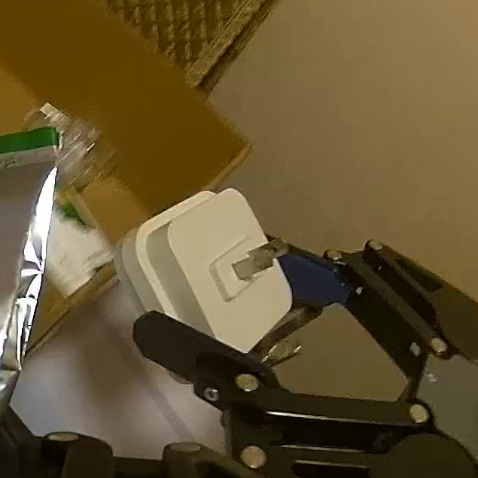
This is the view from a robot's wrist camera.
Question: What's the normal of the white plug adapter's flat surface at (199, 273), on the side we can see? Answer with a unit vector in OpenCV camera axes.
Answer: (0.69, -0.34, -0.64)

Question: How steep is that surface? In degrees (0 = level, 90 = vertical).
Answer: 9 degrees

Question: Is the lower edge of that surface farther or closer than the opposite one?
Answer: closer

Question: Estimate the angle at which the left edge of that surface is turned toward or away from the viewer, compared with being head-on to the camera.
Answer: 42 degrees toward

